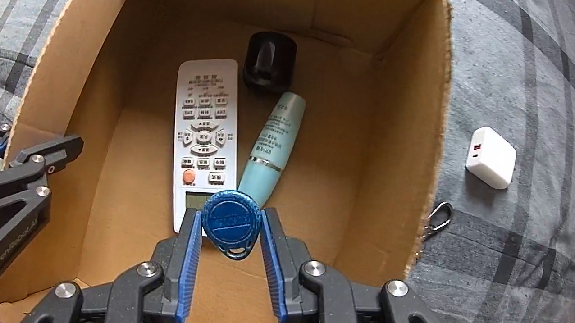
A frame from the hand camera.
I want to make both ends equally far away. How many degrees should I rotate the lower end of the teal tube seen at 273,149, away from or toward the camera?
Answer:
Turn it away from the camera by 8°.
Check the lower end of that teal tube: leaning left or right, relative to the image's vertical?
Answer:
Left.
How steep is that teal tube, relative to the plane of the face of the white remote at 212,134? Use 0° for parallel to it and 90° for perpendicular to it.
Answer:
5°.
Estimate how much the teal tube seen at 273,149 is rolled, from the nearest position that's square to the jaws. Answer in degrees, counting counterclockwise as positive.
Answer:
-25
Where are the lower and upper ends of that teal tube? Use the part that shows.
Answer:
250,203 and 296,94
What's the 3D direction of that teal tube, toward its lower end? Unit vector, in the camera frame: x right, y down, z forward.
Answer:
x=-0.38, y=0.92, z=-0.11
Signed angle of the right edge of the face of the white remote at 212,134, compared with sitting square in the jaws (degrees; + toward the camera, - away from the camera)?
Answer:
9
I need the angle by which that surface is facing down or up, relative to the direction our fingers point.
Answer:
Up by 19°.
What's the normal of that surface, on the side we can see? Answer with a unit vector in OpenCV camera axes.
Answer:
x=0.05, y=-0.01, z=-1.00
